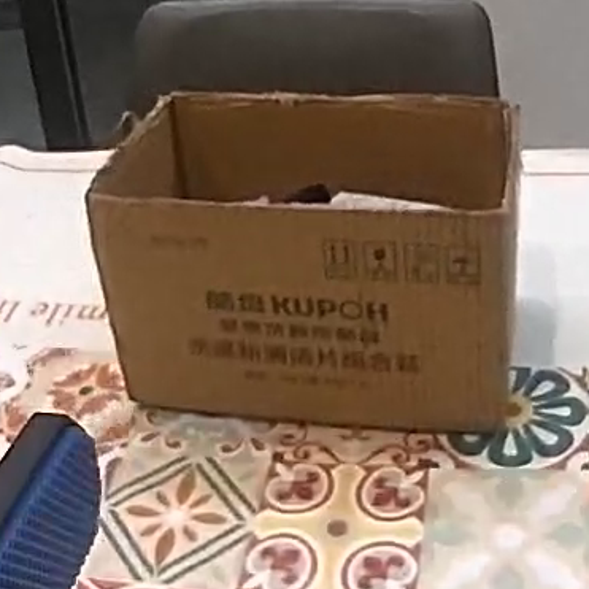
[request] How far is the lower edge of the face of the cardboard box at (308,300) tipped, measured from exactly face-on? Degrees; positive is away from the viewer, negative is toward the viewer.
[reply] 37
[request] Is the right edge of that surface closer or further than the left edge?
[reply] Closer
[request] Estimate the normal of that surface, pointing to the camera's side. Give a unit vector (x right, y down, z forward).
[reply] (-0.24, 0.57, -0.78)
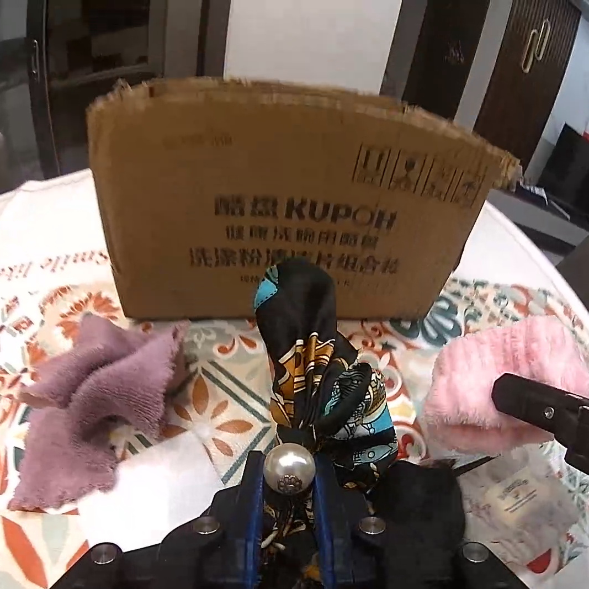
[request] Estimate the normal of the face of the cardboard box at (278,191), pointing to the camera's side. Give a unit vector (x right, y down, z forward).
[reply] (0.12, 0.67, -0.74)
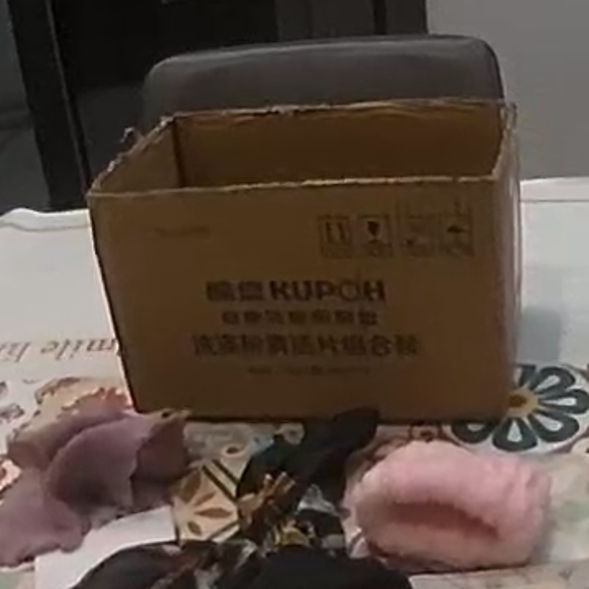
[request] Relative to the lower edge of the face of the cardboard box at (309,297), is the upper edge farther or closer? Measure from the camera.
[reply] Closer
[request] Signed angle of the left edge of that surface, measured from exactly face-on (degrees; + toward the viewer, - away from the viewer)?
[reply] -16
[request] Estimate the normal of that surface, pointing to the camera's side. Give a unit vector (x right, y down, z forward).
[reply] (-0.25, 0.48, -0.84)
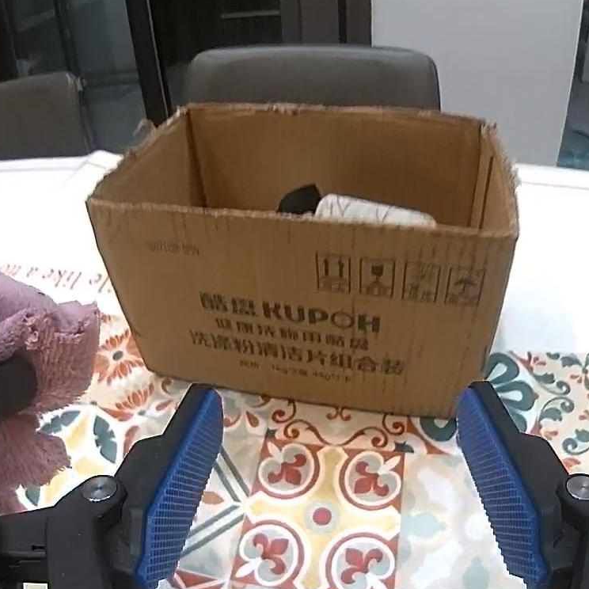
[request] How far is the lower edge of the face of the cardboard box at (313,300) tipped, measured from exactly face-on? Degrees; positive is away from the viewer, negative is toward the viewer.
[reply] 44
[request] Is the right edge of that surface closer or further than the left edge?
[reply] Closer
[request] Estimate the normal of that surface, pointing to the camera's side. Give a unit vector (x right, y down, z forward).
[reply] (-0.25, 0.67, -0.70)
